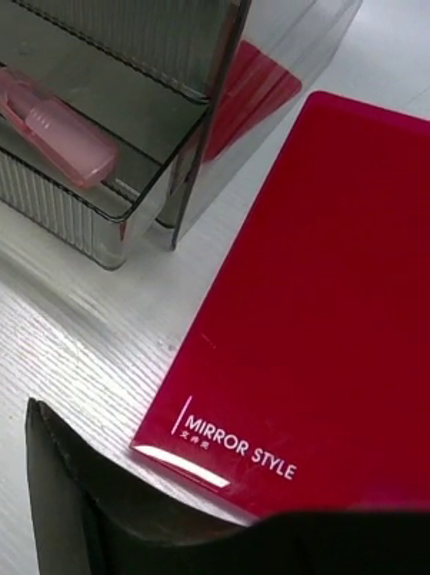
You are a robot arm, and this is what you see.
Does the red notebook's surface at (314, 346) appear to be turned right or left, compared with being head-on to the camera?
right
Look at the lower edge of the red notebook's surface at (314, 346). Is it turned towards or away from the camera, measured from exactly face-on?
towards
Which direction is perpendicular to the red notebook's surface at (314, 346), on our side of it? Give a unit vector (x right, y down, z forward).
(0.21, -0.44, -0.87)
